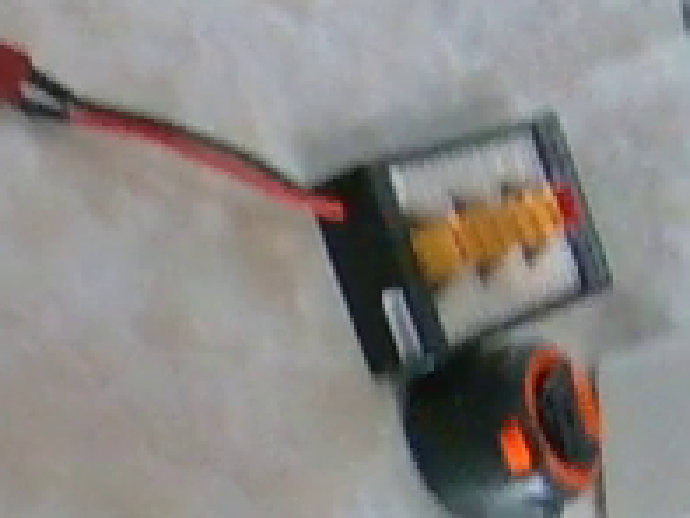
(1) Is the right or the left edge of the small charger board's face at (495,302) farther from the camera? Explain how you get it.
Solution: Normal (right, down, forward): [0.84, -0.31, -0.45]
Result: Right.
